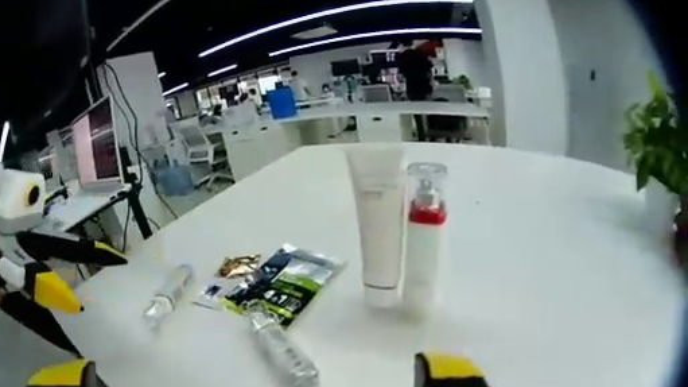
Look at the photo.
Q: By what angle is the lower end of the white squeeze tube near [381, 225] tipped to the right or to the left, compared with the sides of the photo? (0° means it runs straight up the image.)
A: right by 3 degrees
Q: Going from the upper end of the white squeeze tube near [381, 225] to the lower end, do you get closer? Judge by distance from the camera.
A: nope
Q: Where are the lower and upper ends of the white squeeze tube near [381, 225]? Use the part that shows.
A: [382, 306] and [374, 144]
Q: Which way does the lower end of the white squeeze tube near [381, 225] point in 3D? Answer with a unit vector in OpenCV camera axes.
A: (0.12, 0.95, 0.30)
